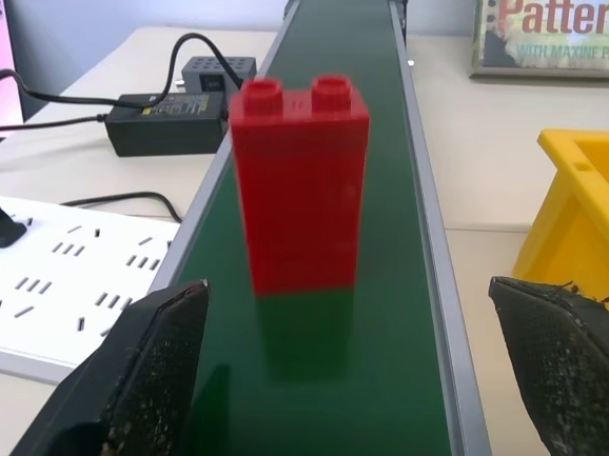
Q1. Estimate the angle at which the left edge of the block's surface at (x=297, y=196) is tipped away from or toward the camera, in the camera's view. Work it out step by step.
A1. Normal (right, down, forward): [0.08, 0.61, -0.79]
Result: toward by 5°

